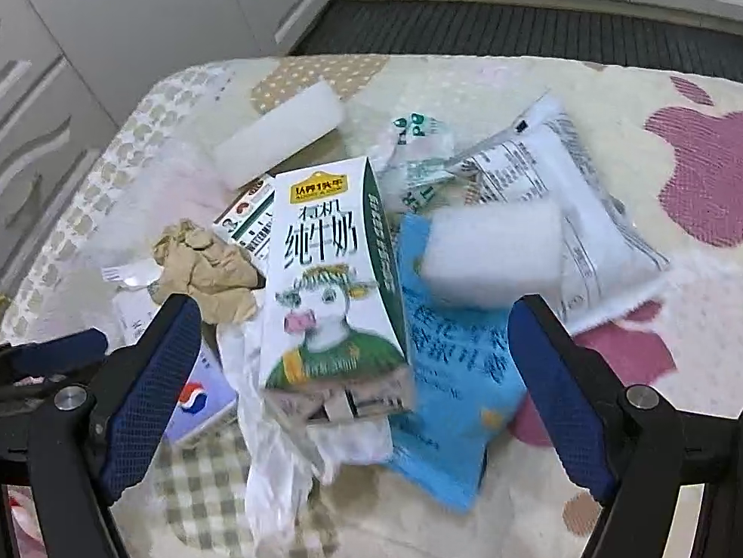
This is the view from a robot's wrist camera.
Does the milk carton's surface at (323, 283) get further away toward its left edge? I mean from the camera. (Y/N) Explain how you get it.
Normal (right, down, forward): (-0.21, -0.65, -0.73)
Result: Y
